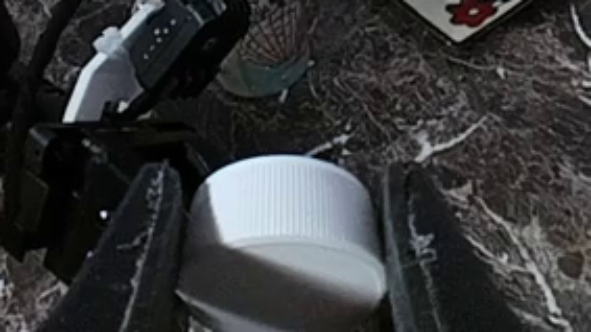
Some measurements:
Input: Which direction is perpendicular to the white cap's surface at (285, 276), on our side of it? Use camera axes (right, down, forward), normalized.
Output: x=0.02, y=0.63, z=-0.78
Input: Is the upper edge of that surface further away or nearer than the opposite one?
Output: nearer
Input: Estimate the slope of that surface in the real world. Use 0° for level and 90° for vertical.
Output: 74°
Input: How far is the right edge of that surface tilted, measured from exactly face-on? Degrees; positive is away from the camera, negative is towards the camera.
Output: 0
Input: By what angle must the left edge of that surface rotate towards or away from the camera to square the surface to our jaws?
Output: 0°
